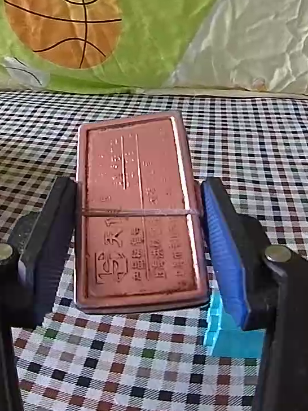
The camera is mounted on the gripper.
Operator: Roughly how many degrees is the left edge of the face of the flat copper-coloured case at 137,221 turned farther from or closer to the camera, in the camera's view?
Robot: 7° farther.
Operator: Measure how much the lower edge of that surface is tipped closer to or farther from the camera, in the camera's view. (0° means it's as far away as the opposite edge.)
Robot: 21° closer.
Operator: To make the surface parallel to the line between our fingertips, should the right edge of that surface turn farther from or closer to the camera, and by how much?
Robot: Turn it 7° farther from the camera.
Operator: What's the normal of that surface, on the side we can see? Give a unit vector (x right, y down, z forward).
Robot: x=-0.07, y=-0.40, z=-0.91
